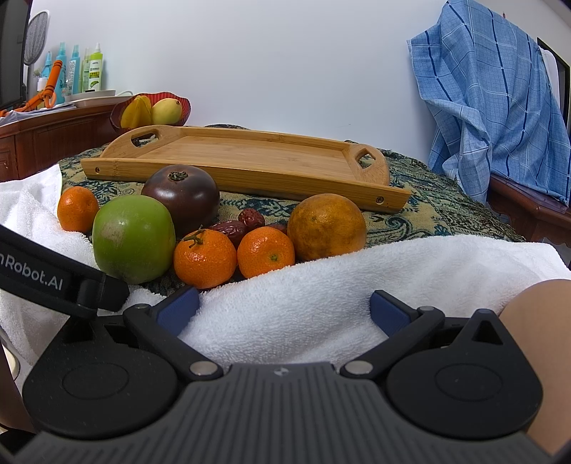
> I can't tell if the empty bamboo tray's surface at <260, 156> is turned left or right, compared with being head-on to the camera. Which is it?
right
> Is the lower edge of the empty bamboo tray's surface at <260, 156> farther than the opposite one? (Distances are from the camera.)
no
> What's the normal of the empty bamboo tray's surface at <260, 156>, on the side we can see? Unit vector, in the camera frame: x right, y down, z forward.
(0.11, -0.87, -0.47)
